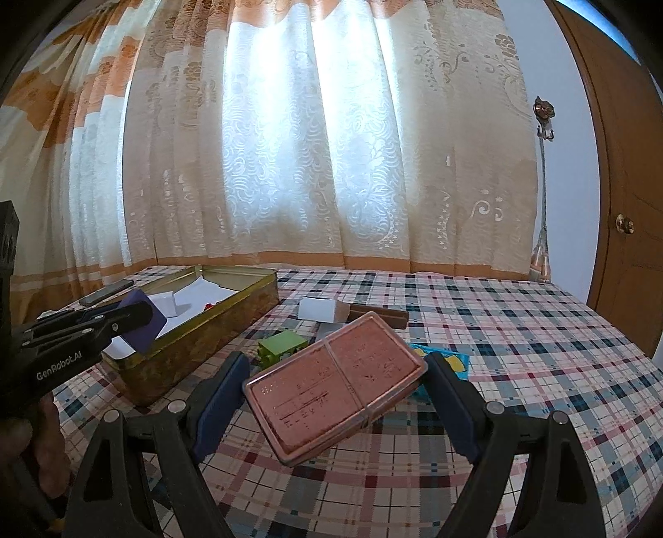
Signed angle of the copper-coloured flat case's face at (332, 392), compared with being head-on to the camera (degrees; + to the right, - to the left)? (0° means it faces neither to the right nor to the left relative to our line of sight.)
-3
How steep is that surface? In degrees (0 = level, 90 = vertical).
25 deg
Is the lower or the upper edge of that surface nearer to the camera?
lower
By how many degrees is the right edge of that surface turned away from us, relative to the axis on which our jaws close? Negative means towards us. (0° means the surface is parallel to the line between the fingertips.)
-2
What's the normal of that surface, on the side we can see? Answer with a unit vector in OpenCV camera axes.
(-0.04, -0.76, -0.65)
